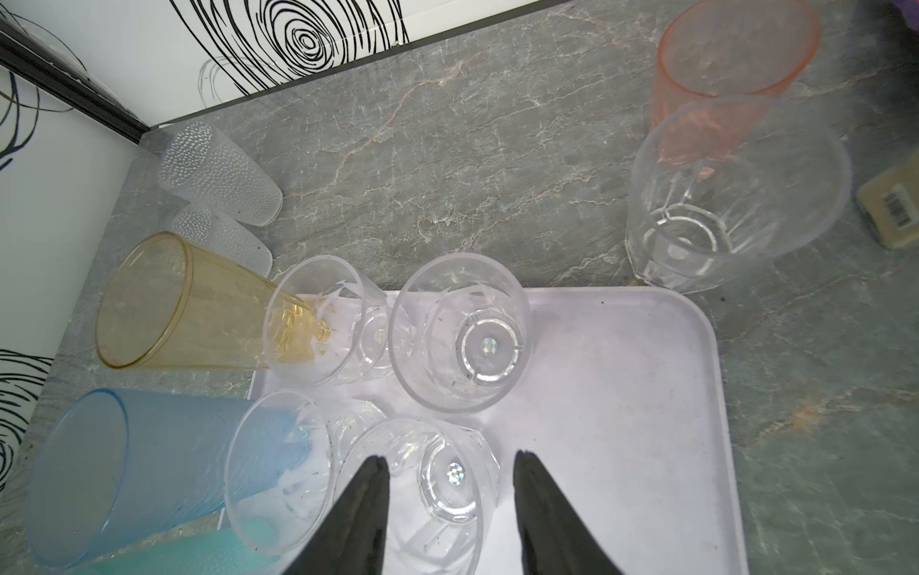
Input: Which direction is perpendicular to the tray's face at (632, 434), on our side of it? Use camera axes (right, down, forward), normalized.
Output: [-0.32, -0.29, -0.90]
